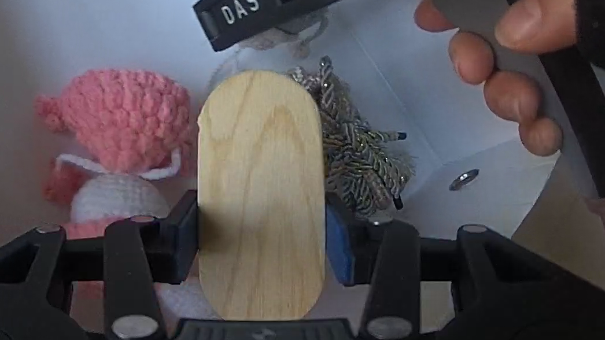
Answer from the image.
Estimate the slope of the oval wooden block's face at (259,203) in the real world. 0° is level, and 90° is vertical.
22°

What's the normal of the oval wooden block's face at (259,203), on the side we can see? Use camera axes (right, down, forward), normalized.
[0.06, -0.02, -1.00]

